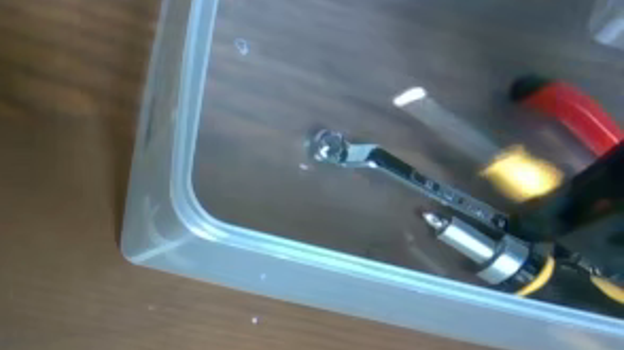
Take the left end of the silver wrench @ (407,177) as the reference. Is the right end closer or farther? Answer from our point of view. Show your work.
Ends: right (510,223); left (314,134)
Axis, left to right (right, down, forward): (0.84, 0.45, 0.31)
Result: Farther.
